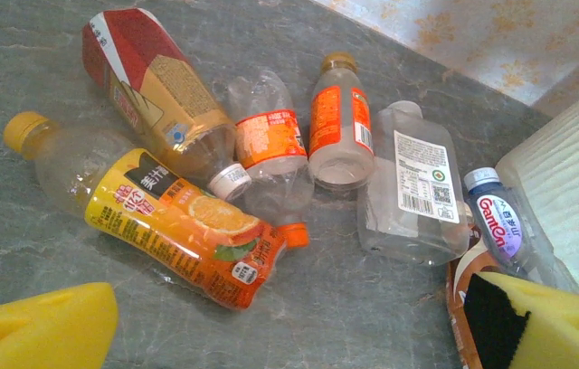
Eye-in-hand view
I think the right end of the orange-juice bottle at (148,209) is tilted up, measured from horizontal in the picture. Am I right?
No.

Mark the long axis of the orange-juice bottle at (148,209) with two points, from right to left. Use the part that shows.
(264,283) and (10,120)

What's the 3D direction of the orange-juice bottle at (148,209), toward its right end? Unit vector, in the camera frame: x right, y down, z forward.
x=0.85, y=0.53, z=0.01

